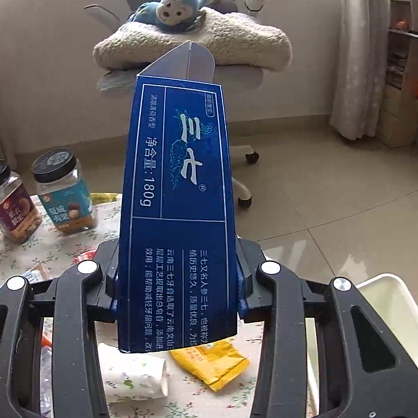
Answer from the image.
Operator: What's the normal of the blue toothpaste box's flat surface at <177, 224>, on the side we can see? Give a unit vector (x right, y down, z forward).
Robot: (0.30, -0.17, -0.94)
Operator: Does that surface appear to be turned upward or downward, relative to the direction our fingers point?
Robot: upward
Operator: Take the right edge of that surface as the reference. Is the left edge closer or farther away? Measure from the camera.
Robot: closer
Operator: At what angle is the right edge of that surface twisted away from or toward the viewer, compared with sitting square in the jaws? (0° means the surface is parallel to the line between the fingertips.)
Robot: away from the viewer by 11 degrees
